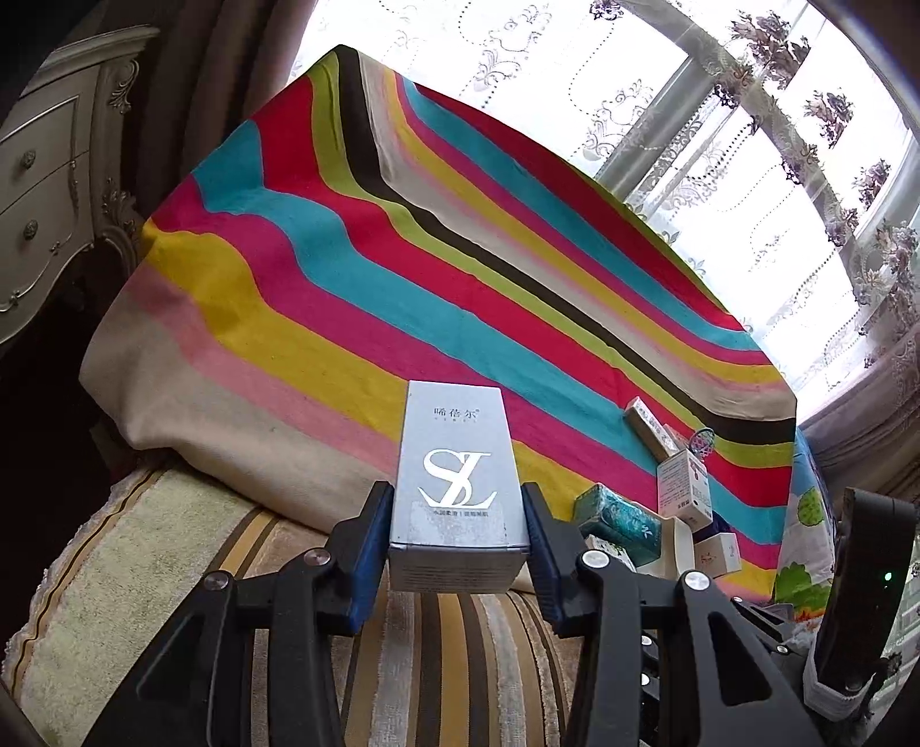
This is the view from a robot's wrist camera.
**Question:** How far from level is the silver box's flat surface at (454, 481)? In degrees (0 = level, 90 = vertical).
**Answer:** 25°

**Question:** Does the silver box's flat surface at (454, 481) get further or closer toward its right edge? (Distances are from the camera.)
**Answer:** further

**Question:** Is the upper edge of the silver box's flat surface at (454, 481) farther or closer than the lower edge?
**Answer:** farther

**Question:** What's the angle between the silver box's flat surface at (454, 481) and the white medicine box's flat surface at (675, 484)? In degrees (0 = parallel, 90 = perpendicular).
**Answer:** 66°

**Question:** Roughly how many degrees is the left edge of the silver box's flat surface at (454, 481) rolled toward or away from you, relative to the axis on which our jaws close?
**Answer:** toward by 5°

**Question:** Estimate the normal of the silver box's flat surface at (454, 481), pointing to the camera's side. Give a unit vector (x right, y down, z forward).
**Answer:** [0.12, -0.84, -0.54]

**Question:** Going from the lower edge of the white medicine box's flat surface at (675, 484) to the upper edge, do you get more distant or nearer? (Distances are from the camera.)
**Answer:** more distant

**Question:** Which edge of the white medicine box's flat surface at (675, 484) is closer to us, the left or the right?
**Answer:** right

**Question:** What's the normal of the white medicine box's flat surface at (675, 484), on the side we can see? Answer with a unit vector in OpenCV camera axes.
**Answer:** [-0.83, -0.56, -0.06]

